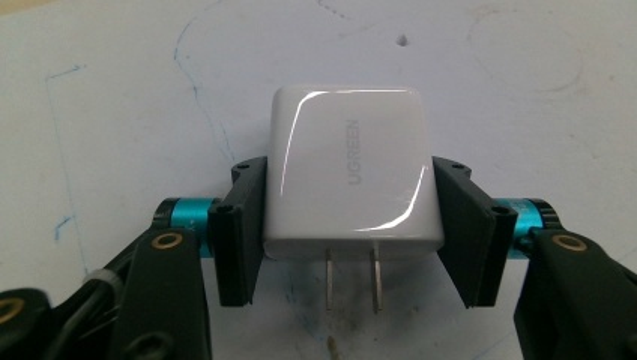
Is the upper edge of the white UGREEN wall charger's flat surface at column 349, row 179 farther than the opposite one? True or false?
True.
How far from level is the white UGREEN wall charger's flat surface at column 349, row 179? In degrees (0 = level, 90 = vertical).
2 degrees.
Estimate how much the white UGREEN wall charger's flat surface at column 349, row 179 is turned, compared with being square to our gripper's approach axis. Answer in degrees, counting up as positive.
41
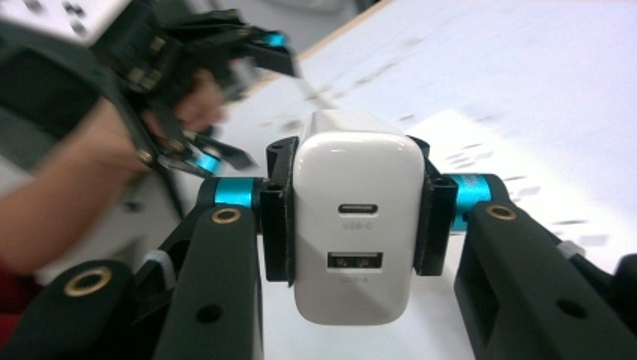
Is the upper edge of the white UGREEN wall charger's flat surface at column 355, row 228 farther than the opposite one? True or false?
False.
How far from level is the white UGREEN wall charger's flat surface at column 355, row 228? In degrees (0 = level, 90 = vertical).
64 degrees.
